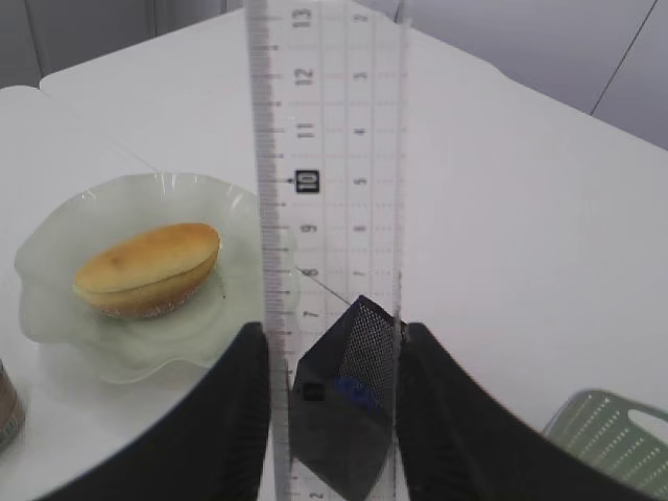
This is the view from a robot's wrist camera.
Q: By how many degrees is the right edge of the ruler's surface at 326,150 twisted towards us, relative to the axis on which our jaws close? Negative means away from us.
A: 4
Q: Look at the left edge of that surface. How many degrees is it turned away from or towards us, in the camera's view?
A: 4° away from us
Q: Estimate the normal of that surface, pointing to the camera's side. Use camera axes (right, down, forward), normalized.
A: [-0.05, 0.24, -0.97]
